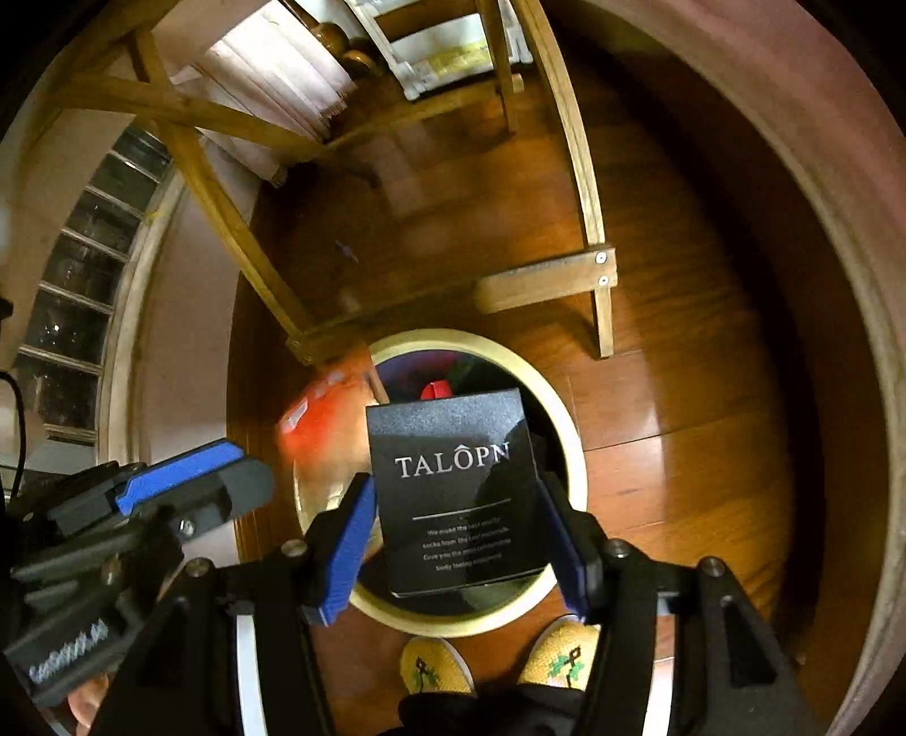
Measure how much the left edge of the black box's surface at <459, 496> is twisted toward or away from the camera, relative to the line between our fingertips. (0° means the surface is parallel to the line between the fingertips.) Toward the camera by 1°
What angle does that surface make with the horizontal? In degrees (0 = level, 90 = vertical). 25°
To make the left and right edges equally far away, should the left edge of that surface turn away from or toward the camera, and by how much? Turn it away from the camera by 2°
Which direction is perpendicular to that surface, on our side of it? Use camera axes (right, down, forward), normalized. [0.01, -0.47, -0.88]
